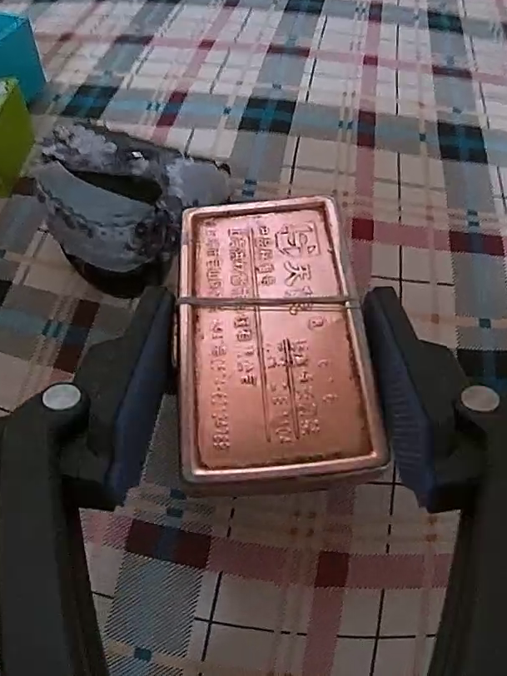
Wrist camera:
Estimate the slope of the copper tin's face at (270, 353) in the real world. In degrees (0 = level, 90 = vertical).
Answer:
2 degrees
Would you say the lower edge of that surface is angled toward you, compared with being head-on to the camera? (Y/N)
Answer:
Y
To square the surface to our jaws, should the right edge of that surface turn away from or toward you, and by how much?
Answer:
turn it away from me by 2 degrees
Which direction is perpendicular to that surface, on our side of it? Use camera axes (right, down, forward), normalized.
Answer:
(-0.05, -0.41, -0.91)
